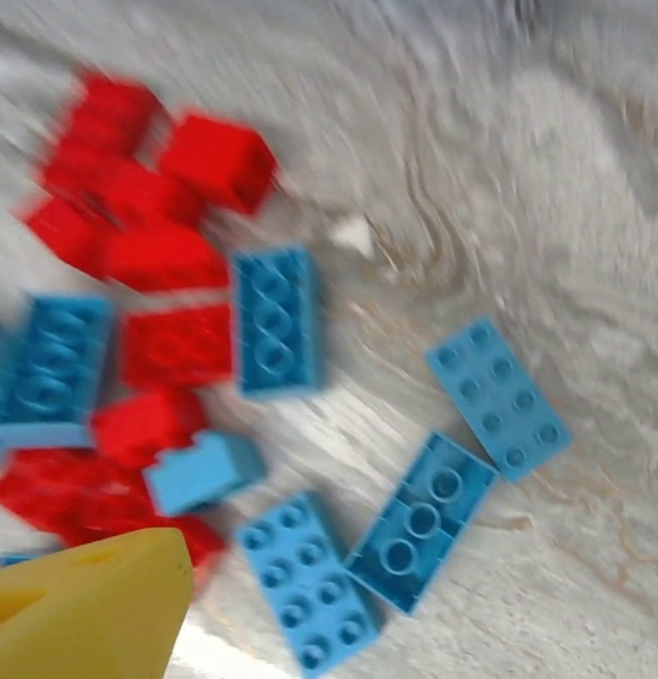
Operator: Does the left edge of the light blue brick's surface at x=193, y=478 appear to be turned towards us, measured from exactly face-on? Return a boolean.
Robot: False
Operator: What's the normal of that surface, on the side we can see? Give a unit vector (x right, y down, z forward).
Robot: [-0.26, -0.23, -0.94]
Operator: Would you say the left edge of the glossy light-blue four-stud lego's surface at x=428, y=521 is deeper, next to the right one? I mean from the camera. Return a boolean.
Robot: True
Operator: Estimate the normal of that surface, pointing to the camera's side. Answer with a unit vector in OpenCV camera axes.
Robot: [-0.31, -0.26, -0.92]
